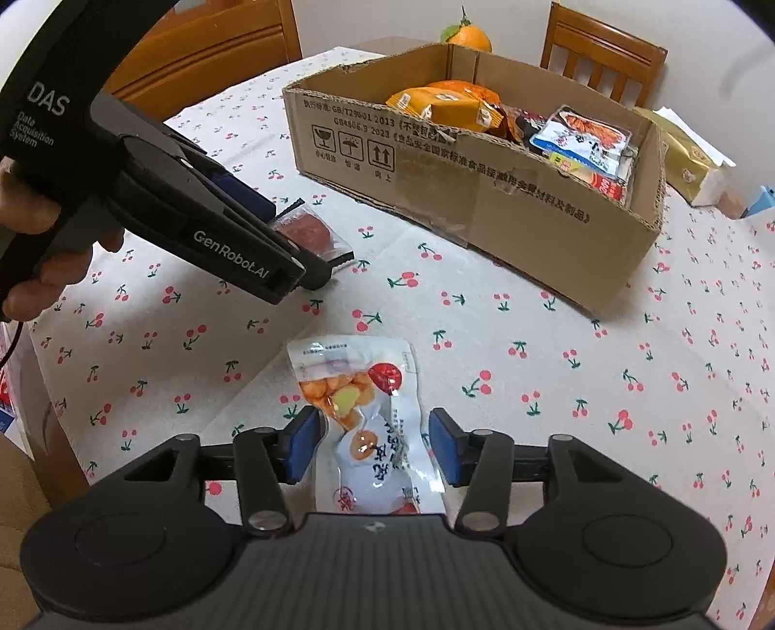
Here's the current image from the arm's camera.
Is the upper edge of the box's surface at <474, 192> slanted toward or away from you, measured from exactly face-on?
toward

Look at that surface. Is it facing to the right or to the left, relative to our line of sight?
left

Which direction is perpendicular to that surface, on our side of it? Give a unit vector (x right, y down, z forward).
x=-0.57, y=0.68, z=-0.46

